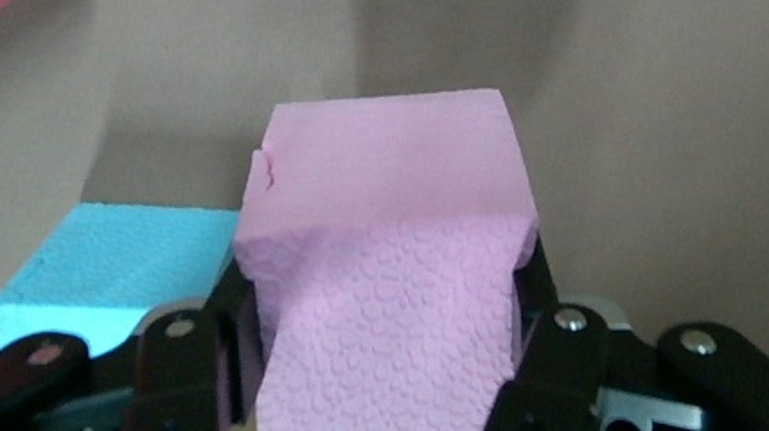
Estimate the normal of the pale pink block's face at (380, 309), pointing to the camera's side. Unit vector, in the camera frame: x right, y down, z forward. [-0.01, 0.45, -0.89]
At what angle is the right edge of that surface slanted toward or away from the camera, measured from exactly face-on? 1° toward the camera
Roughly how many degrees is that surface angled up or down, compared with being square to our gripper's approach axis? 3° down
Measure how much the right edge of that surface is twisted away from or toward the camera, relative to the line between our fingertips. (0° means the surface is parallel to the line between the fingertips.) 3° away from the camera
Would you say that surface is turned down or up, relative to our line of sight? Down
